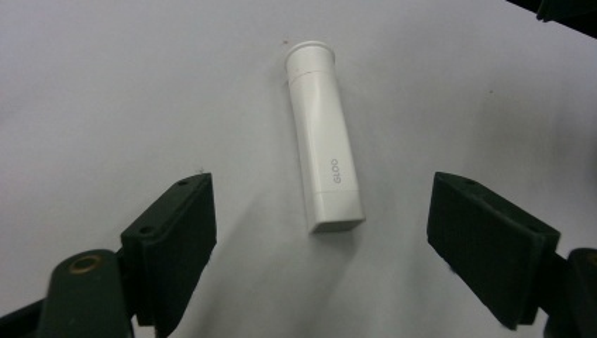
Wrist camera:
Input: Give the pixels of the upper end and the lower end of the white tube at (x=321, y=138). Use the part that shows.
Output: (x=305, y=41) and (x=336, y=231)
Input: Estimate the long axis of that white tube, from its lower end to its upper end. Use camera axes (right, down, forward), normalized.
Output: x=-0.11, y=-0.91, z=0.41
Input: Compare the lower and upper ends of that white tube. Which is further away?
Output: upper
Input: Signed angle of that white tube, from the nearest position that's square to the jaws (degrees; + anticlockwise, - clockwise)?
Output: 8
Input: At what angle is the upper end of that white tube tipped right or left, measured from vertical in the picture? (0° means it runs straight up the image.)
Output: 9° left
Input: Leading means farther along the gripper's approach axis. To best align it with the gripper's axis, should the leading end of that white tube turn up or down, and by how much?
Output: turn it 48° down
